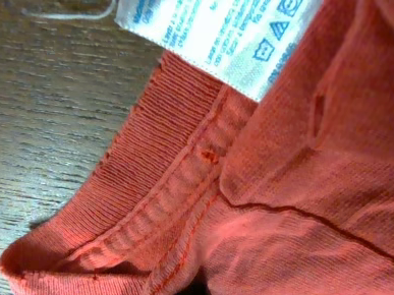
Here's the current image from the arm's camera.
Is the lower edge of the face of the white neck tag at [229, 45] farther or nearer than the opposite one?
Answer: Farther
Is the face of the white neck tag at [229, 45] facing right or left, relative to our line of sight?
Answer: Left
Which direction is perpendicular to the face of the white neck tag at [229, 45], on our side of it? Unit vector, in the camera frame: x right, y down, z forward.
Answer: [-0.31, 0.41, -0.86]
